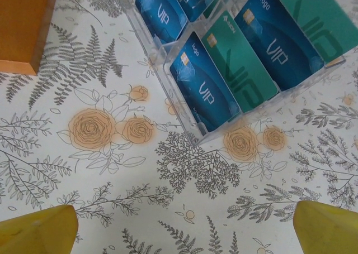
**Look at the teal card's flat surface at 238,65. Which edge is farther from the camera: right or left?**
the left edge

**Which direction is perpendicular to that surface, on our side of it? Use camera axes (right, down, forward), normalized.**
x=-0.73, y=0.18, z=-0.66

